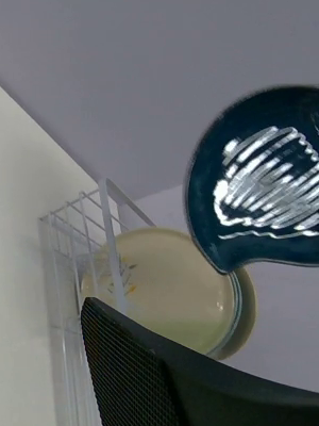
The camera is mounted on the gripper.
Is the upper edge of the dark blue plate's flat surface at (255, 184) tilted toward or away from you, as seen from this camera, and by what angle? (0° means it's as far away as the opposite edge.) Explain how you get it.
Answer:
Normal (right, down, forward): (-0.05, -0.03, -1.00)
Result: 5 degrees away
